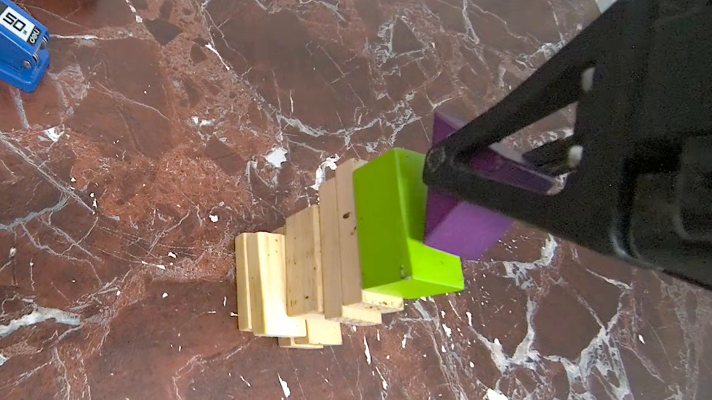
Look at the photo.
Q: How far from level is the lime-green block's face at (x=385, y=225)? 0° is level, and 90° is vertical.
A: 90 degrees
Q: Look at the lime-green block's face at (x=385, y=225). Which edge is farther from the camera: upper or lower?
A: upper
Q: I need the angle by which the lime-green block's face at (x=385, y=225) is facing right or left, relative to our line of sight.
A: left by 45 degrees
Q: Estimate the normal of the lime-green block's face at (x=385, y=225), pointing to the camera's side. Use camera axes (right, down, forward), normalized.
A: x=-0.74, y=-0.19, z=-0.64
